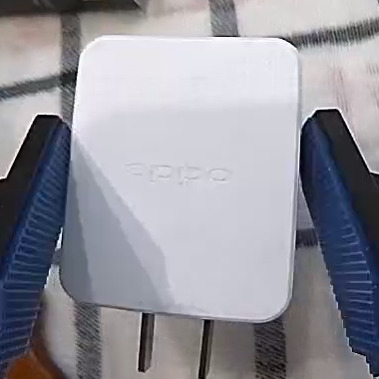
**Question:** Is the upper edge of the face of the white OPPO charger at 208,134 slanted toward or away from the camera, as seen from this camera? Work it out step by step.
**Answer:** Normal (right, down, forward): x=-0.09, y=-0.22, z=-0.97
Result: Away

